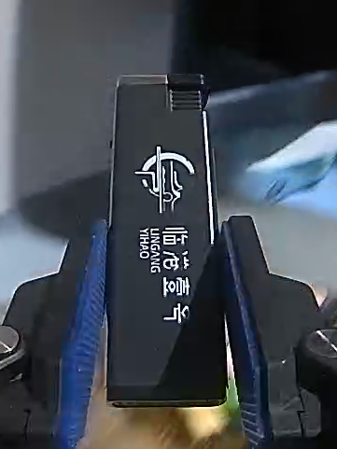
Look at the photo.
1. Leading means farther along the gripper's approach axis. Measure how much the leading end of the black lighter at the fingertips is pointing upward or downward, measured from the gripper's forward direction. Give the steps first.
Ends: upper <158, 75>; lower <167, 409>
Axis, lower to upper (right, down, forward): [-0.03, -0.90, 0.43]
Fingers: [-0.03, -0.49, 0.87]
Result: Up by 35 degrees
